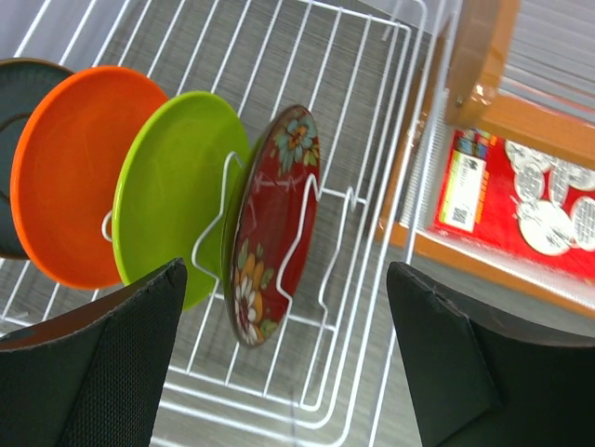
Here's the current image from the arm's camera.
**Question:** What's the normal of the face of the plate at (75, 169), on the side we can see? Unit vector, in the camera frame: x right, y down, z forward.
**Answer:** x=0.90, y=0.09, z=-0.42

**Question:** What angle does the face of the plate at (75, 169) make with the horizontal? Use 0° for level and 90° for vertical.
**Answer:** 64°.

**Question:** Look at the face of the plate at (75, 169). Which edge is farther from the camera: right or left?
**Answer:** The right edge.

